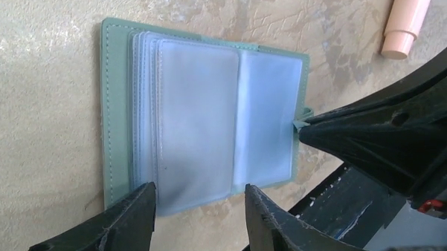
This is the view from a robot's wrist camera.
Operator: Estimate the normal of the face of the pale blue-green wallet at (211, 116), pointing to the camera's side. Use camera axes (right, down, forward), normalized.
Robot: [0.61, 0.14, -0.78]
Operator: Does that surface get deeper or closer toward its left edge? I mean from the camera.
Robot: closer
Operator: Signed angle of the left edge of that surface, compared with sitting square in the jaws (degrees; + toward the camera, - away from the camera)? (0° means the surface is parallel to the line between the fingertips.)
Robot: 35
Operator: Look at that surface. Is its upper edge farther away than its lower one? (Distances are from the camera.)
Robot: no
